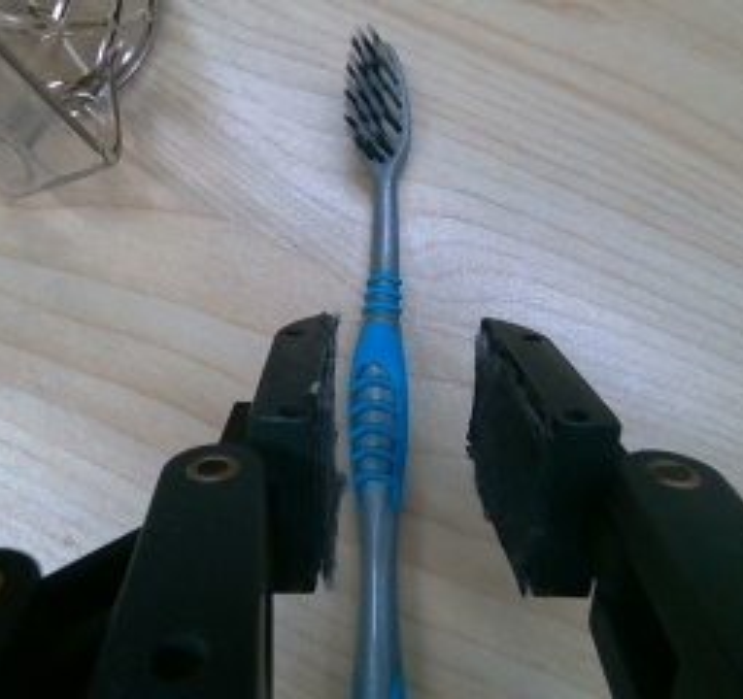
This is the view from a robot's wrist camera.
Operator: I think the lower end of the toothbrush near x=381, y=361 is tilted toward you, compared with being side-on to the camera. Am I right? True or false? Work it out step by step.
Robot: Ends: lower x=374, y=698; upper x=387, y=30
Axis, upper to lower (right, down, forward): [-0.02, 0.97, -0.24]
Result: true
